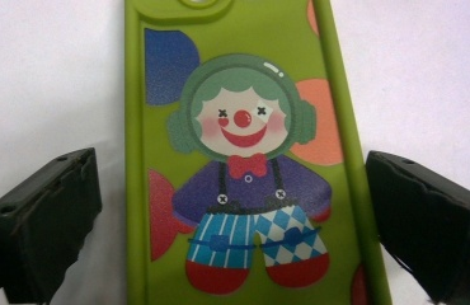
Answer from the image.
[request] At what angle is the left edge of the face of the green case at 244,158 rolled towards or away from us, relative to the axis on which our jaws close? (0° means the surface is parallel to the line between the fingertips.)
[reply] 0 degrees.
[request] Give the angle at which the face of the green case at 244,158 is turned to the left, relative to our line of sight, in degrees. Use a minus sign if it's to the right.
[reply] -8
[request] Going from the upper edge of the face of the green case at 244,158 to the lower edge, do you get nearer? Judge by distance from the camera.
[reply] Yes.
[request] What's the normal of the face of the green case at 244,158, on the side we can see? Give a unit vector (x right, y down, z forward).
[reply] x=0.11, y=-0.21, z=-0.97
